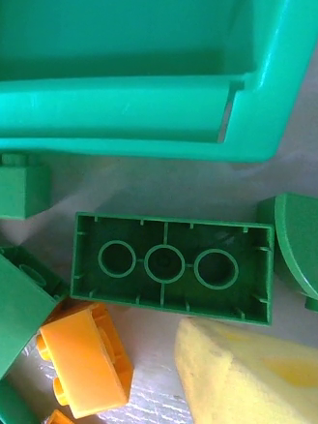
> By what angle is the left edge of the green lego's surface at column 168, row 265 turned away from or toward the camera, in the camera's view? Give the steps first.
Normal (right, down, forward): (0.01, -0.05, -1.00)
Result: toward the camera by 2 deg
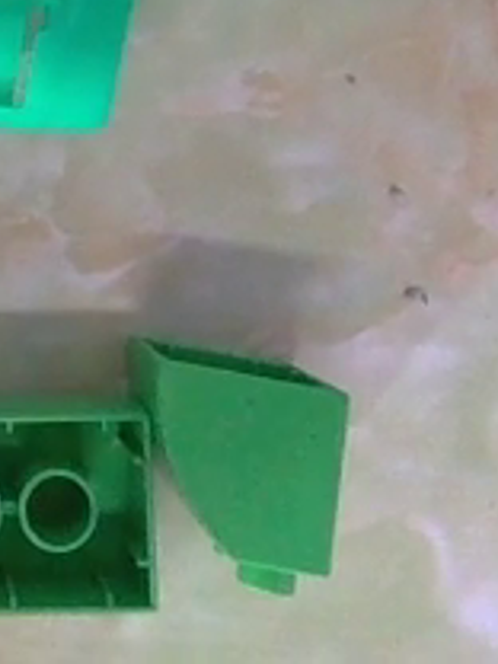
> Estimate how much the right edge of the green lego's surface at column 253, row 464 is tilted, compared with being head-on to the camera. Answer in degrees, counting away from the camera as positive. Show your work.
Normal (right, down, forward): (0.25, 0.10, -0.96)
Result: 15
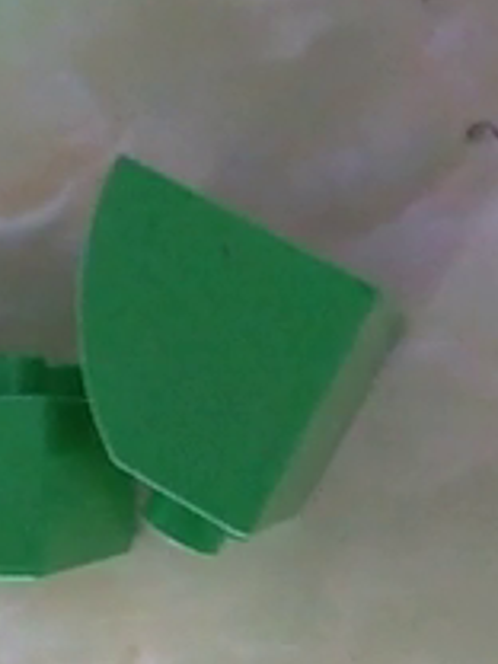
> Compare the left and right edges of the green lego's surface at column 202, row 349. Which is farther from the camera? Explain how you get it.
Normal (right, down, forward): (-0.18, -0.08, -0.98)
Result: the left edge
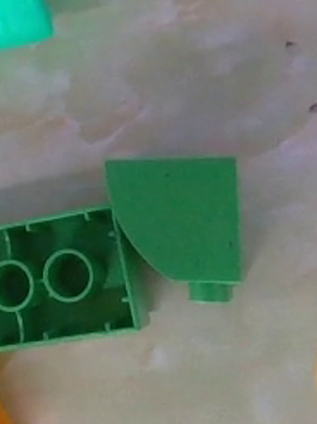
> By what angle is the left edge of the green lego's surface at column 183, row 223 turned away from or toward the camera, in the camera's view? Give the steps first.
Normal (right, down, forward): (-0.12, -0.06, -0.99)
Result: away from the camera by 5 deg
